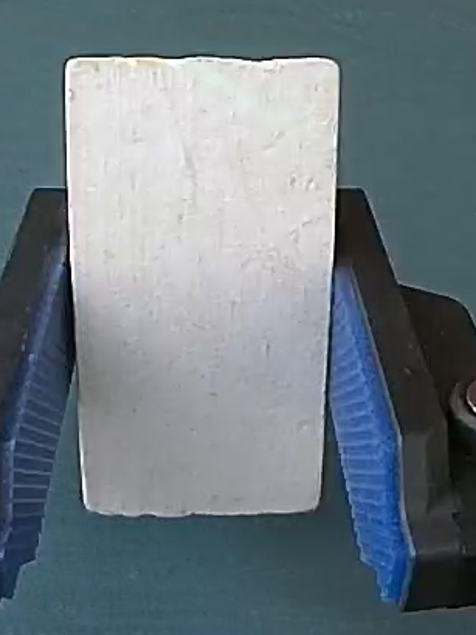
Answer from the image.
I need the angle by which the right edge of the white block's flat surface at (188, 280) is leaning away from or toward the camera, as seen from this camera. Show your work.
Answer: Normal (right, down, forward): x=0.06, y=0.43, z=-0.90
Result: 0°
